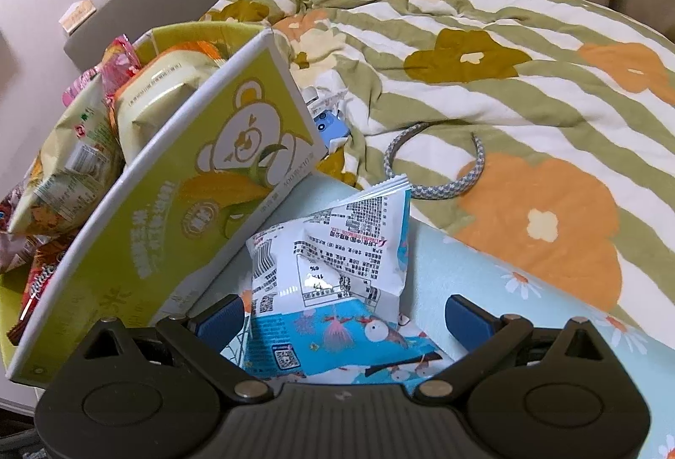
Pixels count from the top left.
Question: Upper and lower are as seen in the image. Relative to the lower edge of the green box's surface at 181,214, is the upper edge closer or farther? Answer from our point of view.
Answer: Closer.

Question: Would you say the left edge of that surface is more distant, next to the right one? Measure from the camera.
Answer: No.

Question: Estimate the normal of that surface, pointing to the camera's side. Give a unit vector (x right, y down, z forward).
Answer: [0.73, 0.54, -0.41]

